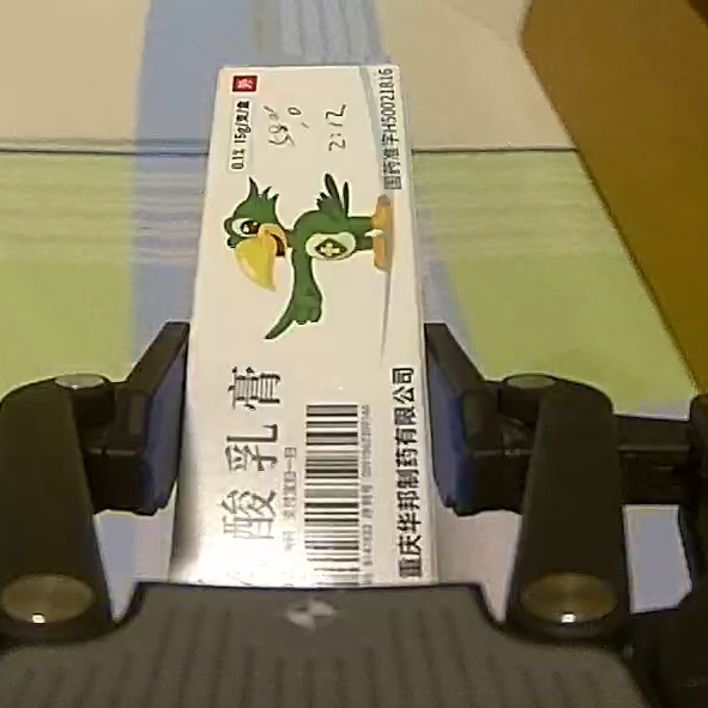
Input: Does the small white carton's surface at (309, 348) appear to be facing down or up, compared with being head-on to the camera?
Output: up
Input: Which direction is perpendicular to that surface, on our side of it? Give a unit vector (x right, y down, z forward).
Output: (0.03, -0.47, -0.88)
